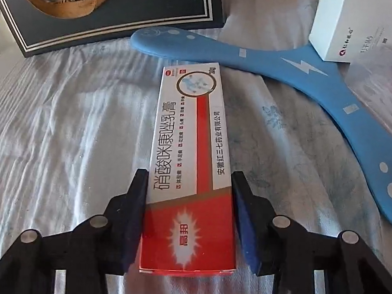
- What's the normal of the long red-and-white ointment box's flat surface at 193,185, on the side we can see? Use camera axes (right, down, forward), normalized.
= [-0.09, -0.57, -0.82]
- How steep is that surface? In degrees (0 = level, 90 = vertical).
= 3°.
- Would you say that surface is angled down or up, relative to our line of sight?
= Up.
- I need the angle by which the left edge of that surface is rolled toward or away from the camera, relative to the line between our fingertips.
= 8° away.
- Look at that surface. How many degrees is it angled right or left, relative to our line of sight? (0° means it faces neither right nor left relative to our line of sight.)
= 6° left.
